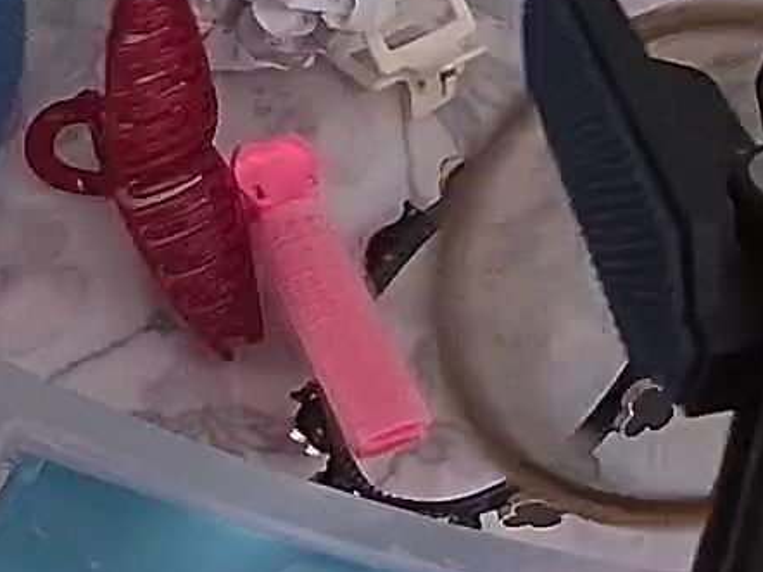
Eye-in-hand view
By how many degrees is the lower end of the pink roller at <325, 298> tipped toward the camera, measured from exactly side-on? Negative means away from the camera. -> 5
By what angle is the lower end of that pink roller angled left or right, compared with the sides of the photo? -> 25 degrees right
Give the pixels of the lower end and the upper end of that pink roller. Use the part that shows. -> <401, 453> and <252, 140>
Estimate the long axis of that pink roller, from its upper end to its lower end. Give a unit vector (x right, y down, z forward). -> (0.43, 0.90, -0.08)
